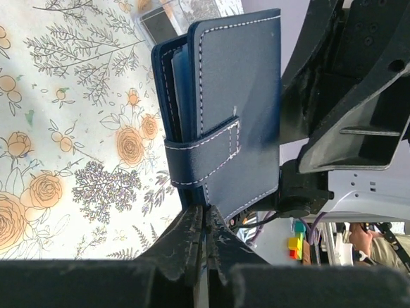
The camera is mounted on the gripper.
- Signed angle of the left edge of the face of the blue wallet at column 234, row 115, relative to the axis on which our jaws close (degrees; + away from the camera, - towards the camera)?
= -48
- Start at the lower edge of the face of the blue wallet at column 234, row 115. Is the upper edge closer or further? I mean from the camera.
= closer
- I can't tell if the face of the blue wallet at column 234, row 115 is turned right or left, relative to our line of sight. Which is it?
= right
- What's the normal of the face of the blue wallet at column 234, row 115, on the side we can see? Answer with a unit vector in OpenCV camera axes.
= [0.73, 0.26, -0.63]
